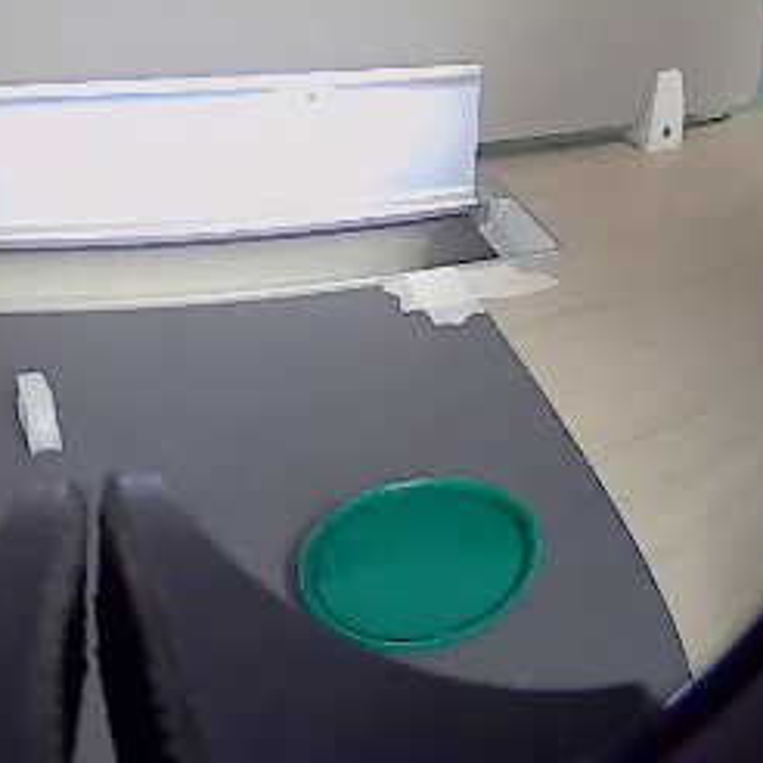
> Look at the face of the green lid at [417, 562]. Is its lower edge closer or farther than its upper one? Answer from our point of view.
Closer
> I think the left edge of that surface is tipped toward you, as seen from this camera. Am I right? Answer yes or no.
Yes
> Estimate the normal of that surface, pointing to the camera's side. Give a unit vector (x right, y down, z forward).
(0.12, -0.77, -0.63)
